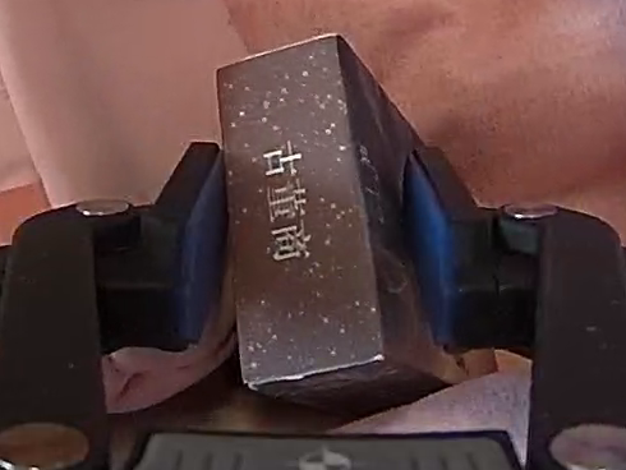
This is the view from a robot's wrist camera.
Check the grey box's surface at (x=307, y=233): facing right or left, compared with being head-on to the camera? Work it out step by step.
Normal (right, down, forward): x=-0.27, y=-0.32, z=-0.91
Result: Left.
